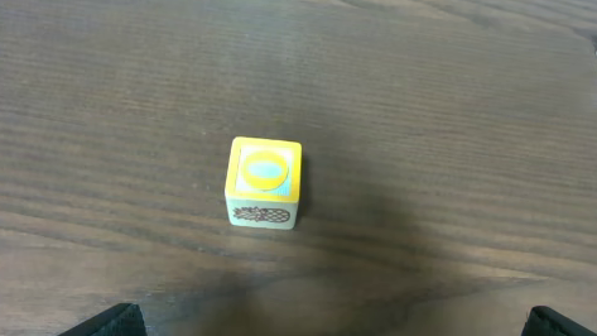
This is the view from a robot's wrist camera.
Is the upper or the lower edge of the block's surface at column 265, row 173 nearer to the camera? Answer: lower
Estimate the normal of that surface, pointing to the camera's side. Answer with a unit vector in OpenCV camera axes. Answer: [0.06, -0.45, -0.89]
